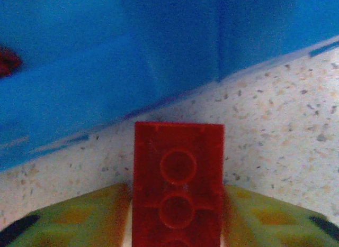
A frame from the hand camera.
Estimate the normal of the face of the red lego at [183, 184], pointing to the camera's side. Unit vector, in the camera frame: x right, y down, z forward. (-0.03, 0.04, -1.00)
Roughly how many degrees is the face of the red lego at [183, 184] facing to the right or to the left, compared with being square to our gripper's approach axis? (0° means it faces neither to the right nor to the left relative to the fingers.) 0 deg
